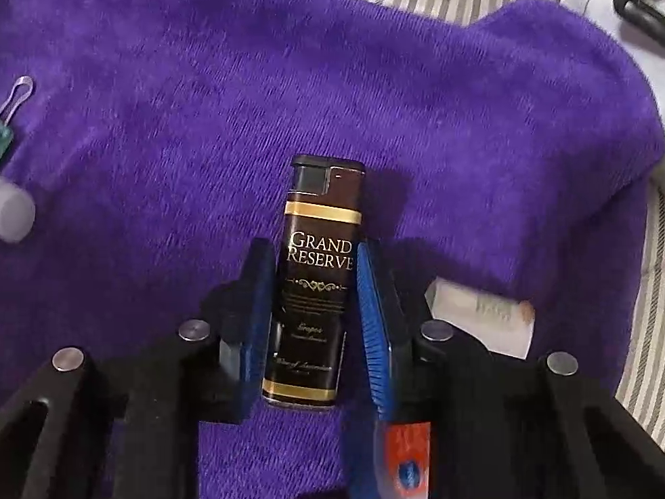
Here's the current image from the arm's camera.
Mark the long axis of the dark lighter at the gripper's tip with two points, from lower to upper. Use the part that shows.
[297, 409] and [328, 157]
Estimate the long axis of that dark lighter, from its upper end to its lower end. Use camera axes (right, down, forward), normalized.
[-0.11, 0.99, -0.05]
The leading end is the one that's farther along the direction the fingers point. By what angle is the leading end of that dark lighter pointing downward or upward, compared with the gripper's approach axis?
Up by 58 deg
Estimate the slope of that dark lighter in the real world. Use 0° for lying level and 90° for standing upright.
8 deg
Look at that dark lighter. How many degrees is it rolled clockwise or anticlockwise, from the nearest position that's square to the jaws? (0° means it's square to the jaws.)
Clockwise by 8 deg
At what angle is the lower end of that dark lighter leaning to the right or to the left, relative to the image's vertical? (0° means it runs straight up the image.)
Left by 7 deg
